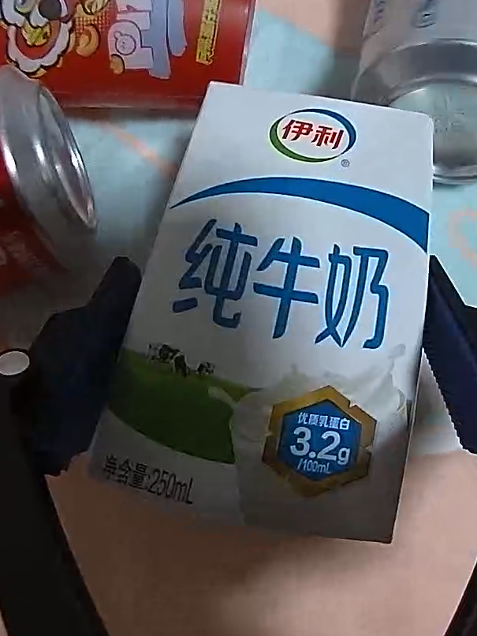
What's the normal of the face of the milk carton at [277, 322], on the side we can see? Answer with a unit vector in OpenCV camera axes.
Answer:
x=-0.08, y=-0.25, z=-0.97
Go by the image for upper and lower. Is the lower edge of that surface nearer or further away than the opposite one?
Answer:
Nearer
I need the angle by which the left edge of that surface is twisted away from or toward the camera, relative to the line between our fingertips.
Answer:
1° away
